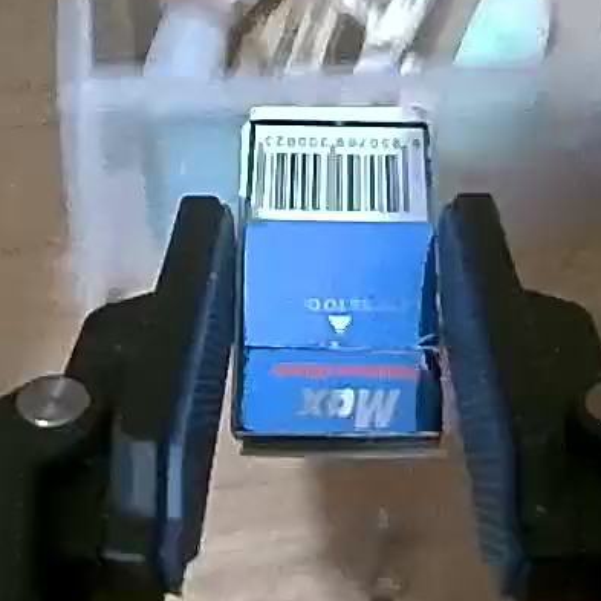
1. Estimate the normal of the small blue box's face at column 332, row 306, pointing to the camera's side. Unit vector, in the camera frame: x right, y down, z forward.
[-0.05, -0.24, -0.97]
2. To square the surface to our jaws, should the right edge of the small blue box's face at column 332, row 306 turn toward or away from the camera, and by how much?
turn it 1° away from the camera
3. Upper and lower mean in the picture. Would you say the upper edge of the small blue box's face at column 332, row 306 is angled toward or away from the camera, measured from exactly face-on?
away
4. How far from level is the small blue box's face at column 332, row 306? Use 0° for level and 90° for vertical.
19°
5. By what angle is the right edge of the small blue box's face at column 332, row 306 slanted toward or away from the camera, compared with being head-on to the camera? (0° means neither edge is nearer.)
1° toward
